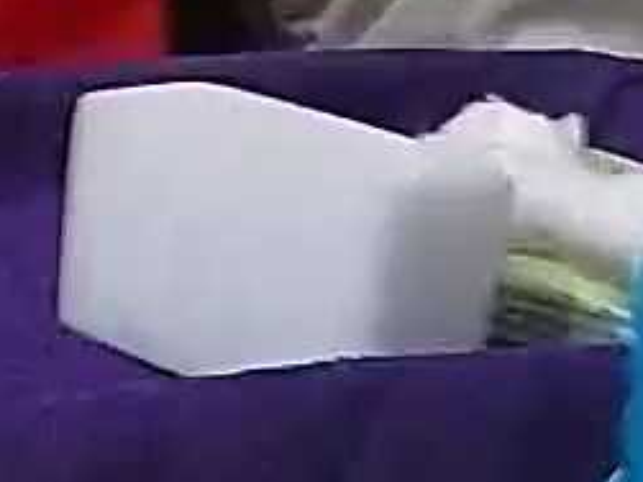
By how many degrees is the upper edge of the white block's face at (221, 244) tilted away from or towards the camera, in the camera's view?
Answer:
towards by 7°
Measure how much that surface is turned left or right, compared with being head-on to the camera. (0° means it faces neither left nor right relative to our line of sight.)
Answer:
left by 48°
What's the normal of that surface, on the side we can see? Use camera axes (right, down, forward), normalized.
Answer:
(-0.70, 0.06, -0.71)
